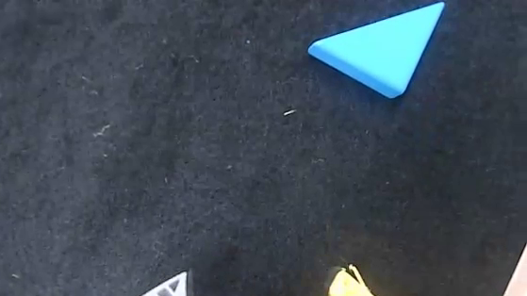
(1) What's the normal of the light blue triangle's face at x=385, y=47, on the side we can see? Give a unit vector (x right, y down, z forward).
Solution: (0.16, -0.14, -0.98)
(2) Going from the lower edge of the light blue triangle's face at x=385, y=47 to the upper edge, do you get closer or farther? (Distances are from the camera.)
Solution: Farther
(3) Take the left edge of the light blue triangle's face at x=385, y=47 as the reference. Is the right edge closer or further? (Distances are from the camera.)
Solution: Further
